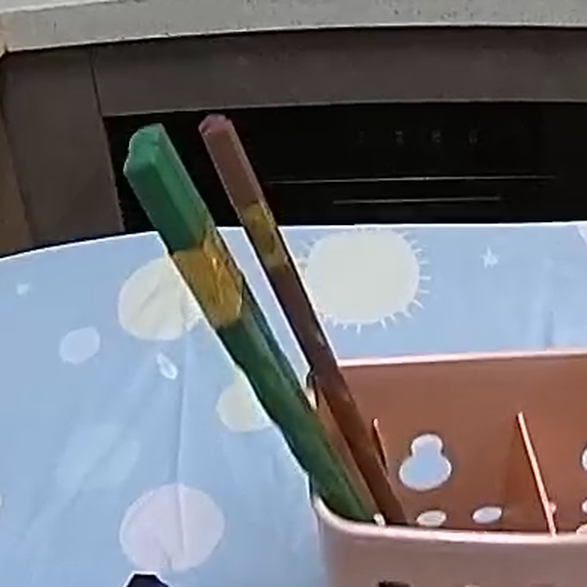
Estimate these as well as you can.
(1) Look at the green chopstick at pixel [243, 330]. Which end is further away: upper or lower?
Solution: lower
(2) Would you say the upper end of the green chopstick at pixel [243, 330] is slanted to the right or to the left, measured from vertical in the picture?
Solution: left
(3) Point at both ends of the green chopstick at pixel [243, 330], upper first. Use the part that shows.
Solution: [131, 133] and [360, 524]
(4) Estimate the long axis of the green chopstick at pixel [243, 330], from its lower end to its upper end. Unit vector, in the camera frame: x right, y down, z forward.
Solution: (-0.38, -0.72, -0.58)
